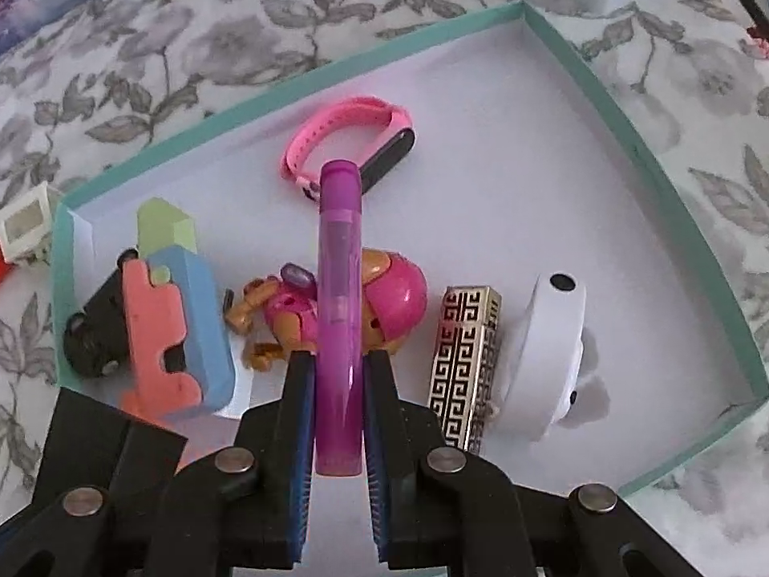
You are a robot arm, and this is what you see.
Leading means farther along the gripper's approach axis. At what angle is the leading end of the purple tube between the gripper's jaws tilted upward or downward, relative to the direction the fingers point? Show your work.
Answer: Ends: upper (341, 160); lower (338, 475)
Axis, lower to upper (right, down, forward): (-0.02, -0.95, 0.30)
Fingers: (-0.10, -0.36, 0.93)
Result: Up by 51°.
